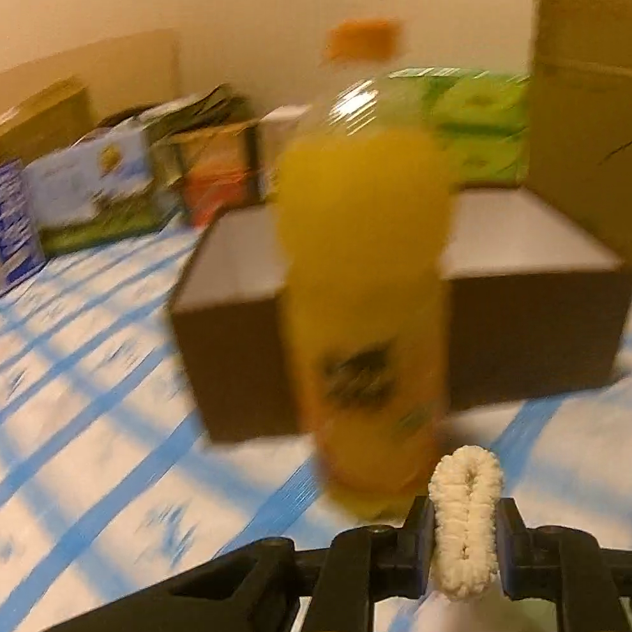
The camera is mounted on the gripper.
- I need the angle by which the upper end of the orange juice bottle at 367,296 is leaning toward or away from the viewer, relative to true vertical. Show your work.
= Ends: upper 369,78; lower 380,516
Axis, lower to upper (right, down, forward): (-0.09, -0.92, -0.38)
Up: (-0.12, -0.86, -0.49)
Result: 7° away
